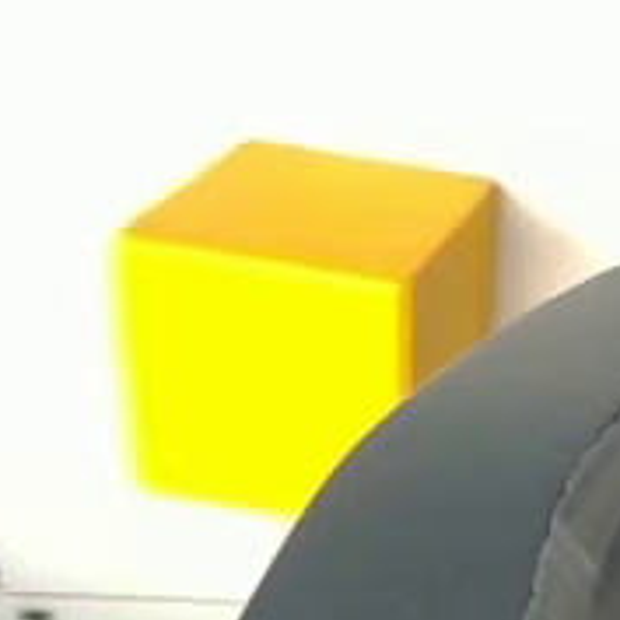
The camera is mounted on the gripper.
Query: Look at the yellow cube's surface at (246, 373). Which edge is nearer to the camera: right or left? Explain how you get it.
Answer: Normal (right, down, forward): x=-0.38, y=0.38, z=-0.84
Result: the right edge
